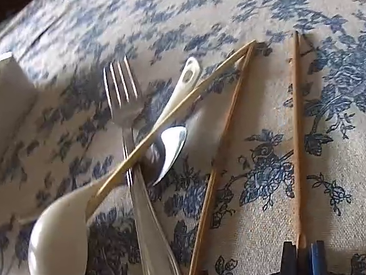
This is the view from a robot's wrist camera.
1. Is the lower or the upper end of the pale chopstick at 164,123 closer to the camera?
lower
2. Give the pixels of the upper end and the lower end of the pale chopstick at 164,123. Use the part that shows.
254,40 and 83,215
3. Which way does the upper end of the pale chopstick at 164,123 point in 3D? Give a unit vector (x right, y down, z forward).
(0.63, -0.67, 0.39)
